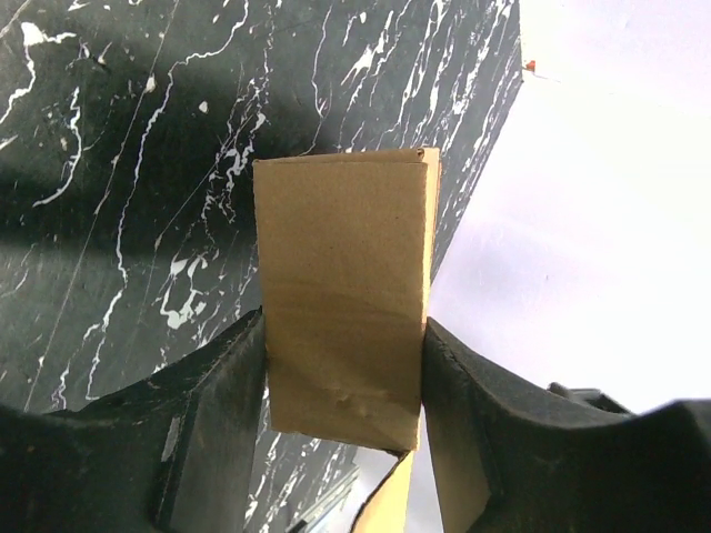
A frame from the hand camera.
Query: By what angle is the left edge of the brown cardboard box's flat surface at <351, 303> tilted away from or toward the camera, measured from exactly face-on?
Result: away by 12°
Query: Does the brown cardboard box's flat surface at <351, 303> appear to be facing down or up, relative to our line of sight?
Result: down
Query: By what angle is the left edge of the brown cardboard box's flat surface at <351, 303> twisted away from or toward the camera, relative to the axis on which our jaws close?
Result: away by 12°
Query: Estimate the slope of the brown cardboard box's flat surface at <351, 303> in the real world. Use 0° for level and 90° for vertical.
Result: 73°
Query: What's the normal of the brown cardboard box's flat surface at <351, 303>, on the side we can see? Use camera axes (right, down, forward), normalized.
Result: (-0.19, 0.26, -0.95)
